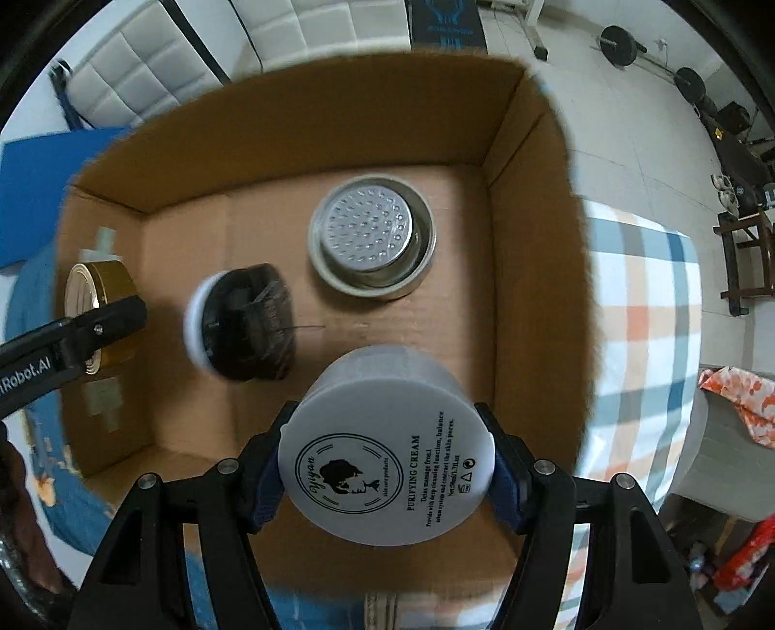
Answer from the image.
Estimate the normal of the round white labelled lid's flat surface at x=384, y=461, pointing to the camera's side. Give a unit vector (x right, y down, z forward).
(-0.03, 0.09, -1.00)
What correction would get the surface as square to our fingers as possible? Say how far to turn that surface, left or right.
Turn it 3° right.
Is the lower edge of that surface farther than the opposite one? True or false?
True.
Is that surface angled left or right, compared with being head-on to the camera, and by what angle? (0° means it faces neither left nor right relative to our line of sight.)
3° left.
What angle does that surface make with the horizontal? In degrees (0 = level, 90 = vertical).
6°.
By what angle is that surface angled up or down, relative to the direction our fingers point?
7° up.
